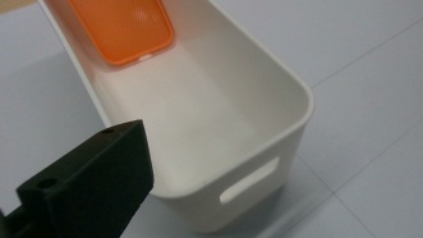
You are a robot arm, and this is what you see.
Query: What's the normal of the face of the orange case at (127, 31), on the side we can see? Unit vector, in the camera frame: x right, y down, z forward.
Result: [0.27, 0.27, -0.92]
